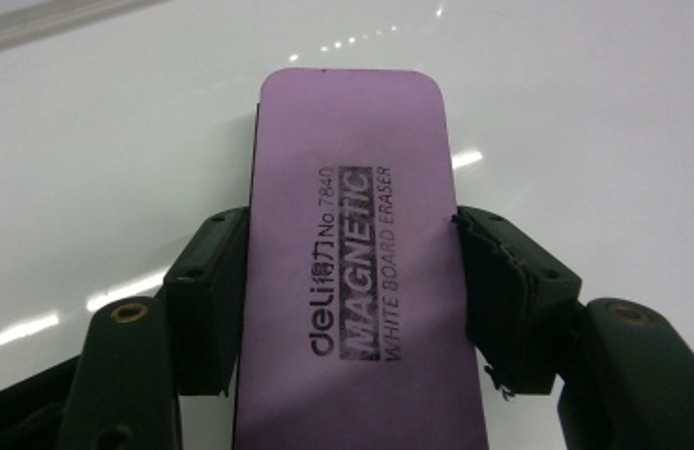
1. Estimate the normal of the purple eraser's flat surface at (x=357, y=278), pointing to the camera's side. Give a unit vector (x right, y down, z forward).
x=0.10, y=-0.37, z=-0.92
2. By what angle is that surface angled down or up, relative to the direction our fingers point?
Up by 39°.
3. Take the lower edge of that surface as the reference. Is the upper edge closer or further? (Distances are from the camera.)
Further.
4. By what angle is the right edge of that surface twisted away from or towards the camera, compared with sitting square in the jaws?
Away by 2°.
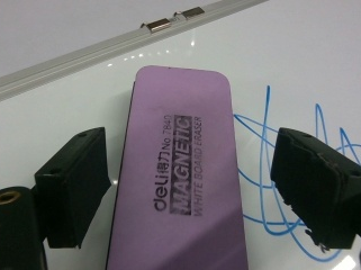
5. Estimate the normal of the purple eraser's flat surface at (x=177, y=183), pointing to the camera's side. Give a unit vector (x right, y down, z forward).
x=0.13, y=-0.49, z=-0.86
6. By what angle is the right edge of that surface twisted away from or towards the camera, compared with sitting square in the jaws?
Away by 5°.
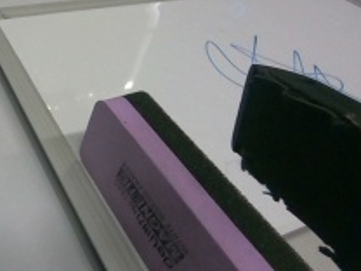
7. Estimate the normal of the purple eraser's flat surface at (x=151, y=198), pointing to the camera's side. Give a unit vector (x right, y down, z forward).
x=-0.69, y=0.23, z=-0.68
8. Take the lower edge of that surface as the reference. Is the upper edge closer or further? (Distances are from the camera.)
Closer.
